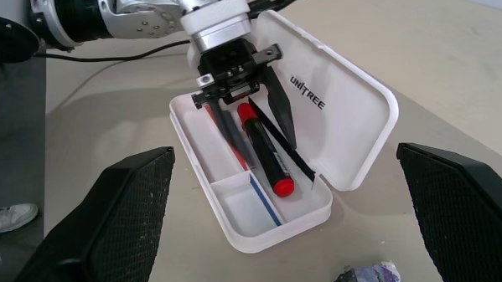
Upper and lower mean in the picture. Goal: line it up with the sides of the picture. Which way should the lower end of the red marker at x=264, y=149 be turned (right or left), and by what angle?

Turn it left by 27°

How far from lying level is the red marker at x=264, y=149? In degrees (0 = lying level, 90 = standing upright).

2°

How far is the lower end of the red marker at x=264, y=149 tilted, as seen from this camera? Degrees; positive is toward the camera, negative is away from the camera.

44

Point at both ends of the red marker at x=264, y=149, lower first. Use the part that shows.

x=288, y=195 and x=241, y=104

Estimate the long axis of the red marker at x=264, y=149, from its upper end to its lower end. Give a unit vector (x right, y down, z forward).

x=0.31, y=0.64, z=-0.70

